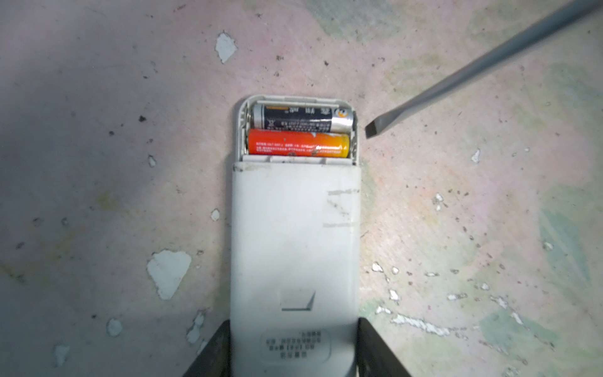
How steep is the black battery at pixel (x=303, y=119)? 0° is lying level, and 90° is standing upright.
2 degrees.
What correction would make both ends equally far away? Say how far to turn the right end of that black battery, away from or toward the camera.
Turn it 6 degrees toward the camera.
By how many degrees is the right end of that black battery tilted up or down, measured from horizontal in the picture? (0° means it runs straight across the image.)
2 degrees down.
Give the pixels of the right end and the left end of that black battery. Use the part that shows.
(x=356, y=121) and (x=250, y=116)
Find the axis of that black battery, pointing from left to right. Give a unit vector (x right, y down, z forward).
(0.99, 0.02, 0.10)
